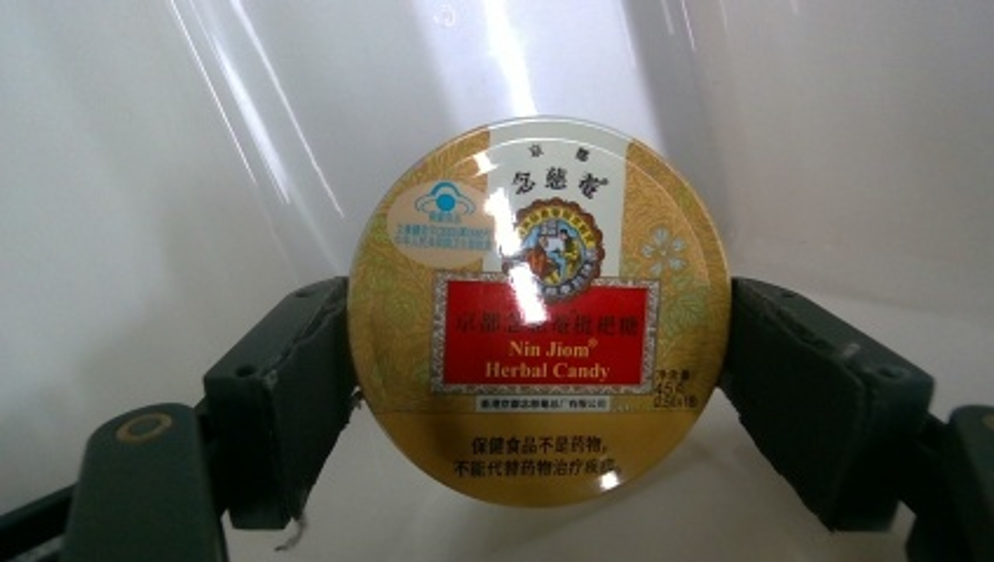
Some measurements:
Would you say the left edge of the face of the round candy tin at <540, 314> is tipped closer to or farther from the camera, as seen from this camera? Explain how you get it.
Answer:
Normal (right, down, forward): x=0.10, y=0.20, z=-0.97
Result: closer
